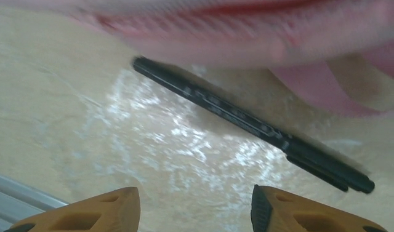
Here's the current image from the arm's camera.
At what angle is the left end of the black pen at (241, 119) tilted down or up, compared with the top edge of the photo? 29 deg up
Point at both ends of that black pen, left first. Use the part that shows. (133, 58) and (372, 192)
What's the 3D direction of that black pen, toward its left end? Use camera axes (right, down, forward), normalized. (-0.87, -0.49, 0.06)
